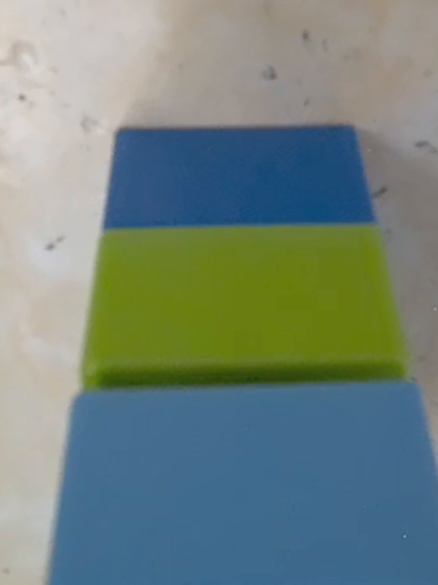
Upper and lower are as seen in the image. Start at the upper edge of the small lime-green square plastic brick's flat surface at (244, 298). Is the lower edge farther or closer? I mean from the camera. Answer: closer
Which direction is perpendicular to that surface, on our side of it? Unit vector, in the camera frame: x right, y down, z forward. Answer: [-0.02, -0.65, -0.76]
